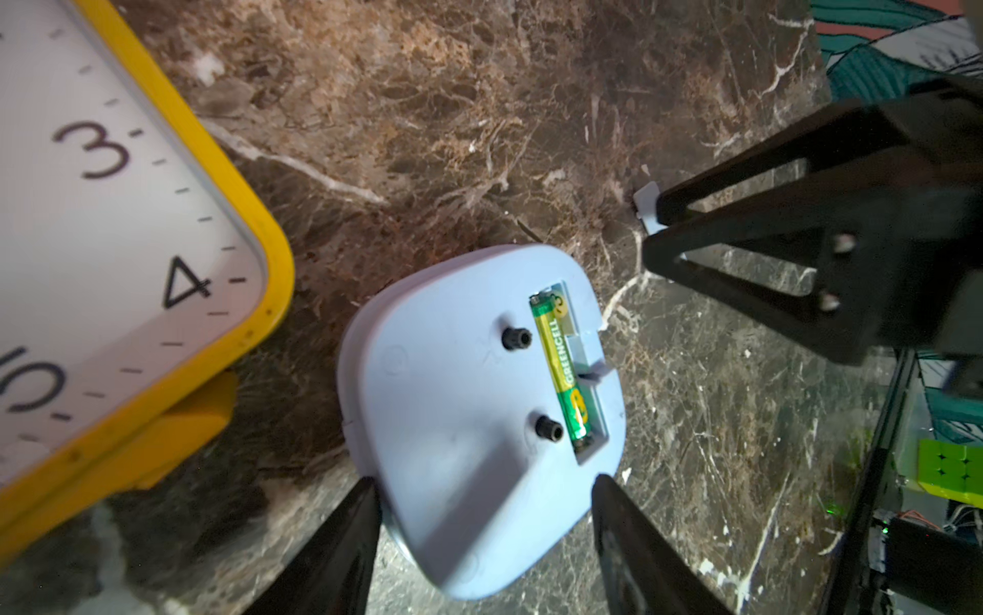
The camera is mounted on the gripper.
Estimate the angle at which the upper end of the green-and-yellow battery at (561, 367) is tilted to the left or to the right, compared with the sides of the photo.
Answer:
17 degrees left
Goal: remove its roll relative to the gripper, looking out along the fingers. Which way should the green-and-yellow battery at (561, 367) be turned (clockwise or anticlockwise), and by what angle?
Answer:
turn it 20 degrees clockwise
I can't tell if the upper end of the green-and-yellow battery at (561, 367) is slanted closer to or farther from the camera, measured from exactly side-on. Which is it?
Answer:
closer
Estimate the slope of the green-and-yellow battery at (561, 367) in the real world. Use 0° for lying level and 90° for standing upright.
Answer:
1 degree
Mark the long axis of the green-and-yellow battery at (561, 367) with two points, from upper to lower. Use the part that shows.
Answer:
(538, 294) and (586, 448)
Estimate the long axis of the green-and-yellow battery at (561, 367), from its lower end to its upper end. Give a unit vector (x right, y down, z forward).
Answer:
[-0.33, -0.93, -0.14]
